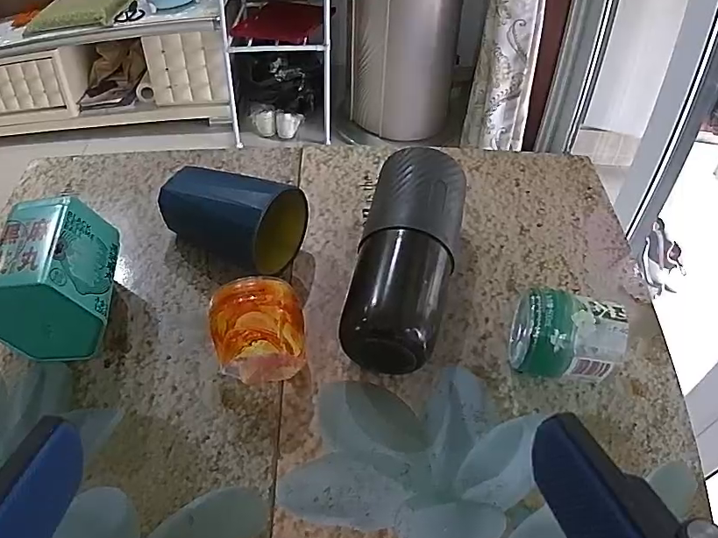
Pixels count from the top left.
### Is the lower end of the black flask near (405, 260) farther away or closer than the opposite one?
Closer

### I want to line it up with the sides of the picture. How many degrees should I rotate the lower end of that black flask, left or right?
Turn it right by 9°

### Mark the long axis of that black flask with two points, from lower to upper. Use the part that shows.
(385, 374) and (423, 146)

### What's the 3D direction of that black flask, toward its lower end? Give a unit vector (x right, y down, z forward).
(-0.18, 0.83, -0.52)

